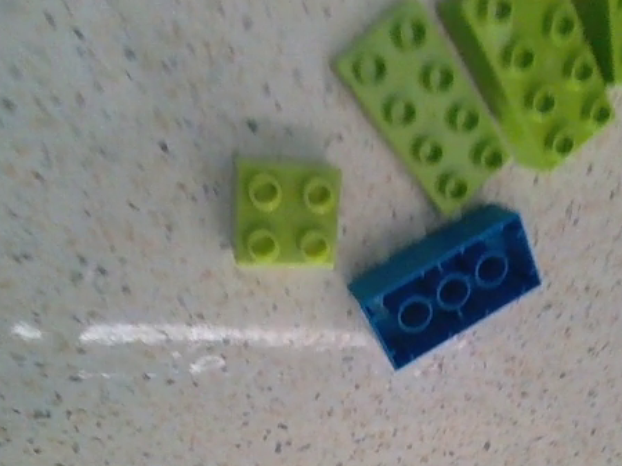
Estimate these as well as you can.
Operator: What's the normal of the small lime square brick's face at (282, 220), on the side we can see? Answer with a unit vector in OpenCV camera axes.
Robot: x=0.20, y=0.20, z=-0.96
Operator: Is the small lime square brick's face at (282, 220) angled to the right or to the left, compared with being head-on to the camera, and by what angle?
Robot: right by 9°
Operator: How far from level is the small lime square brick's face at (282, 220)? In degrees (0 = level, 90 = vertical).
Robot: 3°
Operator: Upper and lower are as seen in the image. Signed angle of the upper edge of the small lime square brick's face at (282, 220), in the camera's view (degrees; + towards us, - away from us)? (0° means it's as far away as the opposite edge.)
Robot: 11
